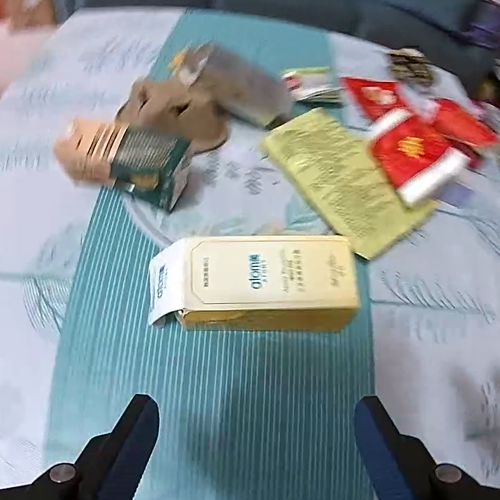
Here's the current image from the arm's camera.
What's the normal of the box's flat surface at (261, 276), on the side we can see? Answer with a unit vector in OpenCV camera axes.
(0.13, -0.42, -0.90)

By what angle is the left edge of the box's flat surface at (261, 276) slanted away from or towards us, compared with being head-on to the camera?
10° towards

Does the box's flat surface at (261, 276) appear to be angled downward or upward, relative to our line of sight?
Up

